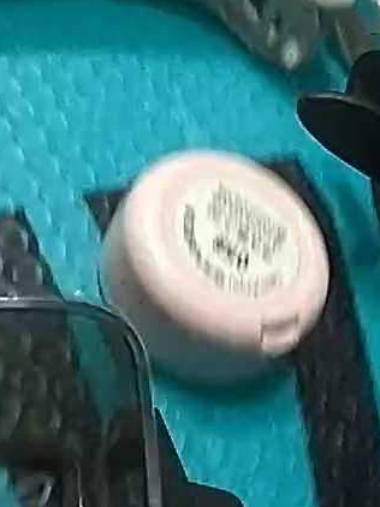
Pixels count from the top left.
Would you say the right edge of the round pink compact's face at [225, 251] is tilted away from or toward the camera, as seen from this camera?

Away

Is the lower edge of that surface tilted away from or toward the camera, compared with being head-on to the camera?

Toward

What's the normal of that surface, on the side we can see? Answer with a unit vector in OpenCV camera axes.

x=0.39, y=-0.52, z=-0.76

